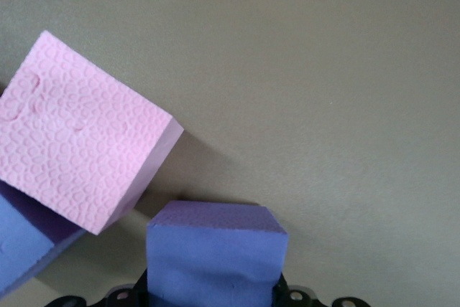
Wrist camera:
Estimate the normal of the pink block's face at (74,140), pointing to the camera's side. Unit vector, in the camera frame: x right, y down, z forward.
(0.11, 0.02, -0.99)
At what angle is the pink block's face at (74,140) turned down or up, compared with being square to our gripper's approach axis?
1° down.
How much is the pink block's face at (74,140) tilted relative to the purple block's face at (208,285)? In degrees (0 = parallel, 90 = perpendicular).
6°.
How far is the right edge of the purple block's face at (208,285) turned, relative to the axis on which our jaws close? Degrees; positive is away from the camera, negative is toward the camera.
3
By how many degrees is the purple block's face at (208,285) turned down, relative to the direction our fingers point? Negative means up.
6
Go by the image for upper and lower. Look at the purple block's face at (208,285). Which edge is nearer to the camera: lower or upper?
The upper edge.
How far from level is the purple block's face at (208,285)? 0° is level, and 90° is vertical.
7°.
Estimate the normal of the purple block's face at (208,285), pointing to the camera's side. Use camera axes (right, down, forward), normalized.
(0.05, 0.12, -0.99)
